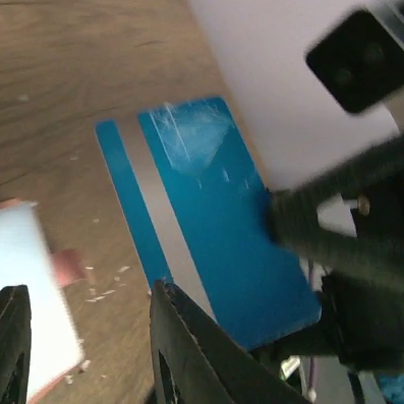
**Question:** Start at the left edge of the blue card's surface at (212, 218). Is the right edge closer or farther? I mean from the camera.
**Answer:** farther

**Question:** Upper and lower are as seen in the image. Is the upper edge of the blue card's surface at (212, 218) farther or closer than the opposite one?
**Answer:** farther

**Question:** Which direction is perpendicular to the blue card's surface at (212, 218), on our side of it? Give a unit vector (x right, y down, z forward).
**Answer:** (0.39, -0.26, -0.88)

